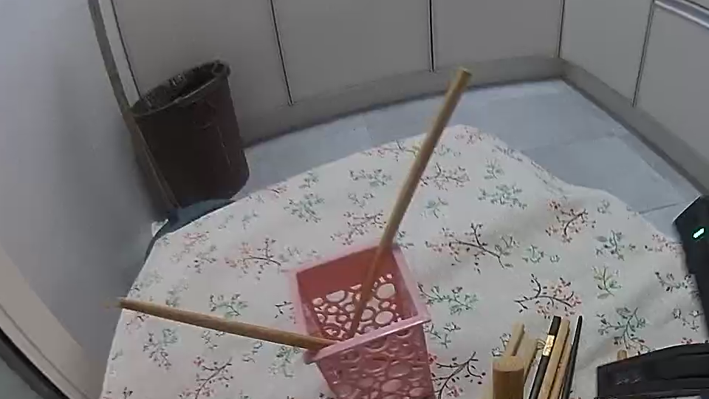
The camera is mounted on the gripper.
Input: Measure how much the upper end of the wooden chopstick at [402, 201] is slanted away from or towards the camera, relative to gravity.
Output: 11 degrees away
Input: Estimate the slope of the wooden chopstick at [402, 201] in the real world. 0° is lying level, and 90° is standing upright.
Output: 58 degrees
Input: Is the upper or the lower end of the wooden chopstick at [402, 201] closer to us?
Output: Upper
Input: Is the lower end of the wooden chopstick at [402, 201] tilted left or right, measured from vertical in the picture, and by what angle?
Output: 24 degrees left
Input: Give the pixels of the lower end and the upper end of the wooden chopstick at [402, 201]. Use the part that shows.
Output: [348, 338] and [466, 69]
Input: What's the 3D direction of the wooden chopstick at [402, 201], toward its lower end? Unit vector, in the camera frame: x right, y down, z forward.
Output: (-0.31, 0.86, 0.40)
